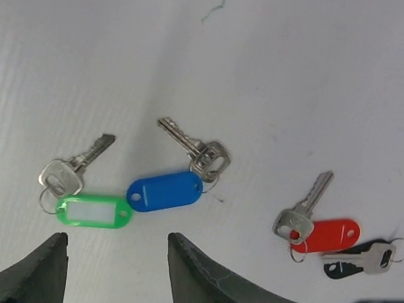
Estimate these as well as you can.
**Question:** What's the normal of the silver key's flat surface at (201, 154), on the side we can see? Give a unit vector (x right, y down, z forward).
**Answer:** x=0.28, y=0.19, z=-0.94

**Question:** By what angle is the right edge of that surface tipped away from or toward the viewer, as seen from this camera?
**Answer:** away from the viewer by 16°

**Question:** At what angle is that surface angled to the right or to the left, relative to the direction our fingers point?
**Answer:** to the right by 4°

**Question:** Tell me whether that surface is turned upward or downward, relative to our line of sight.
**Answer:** downward

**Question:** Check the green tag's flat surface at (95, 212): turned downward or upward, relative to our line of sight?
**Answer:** downward

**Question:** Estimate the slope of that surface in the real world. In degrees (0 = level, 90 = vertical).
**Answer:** 2°

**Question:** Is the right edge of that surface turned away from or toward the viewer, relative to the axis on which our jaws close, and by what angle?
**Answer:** away from the viewer by 3°

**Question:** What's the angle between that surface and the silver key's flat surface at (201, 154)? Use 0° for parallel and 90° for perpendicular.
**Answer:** 4°

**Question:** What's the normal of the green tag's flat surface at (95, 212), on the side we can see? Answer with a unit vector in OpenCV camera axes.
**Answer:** x=0.27, y=0.25, z=-0.93

